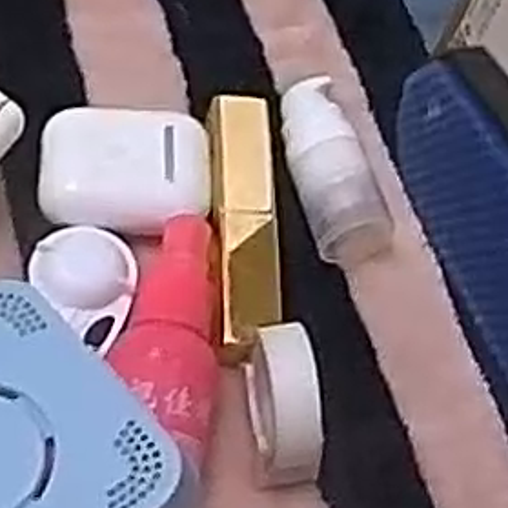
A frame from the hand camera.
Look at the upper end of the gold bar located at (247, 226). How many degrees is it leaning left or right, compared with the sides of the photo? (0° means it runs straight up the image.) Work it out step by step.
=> Ends: upper (234, 93); lower (256, 359)
Result: 5 degrees left
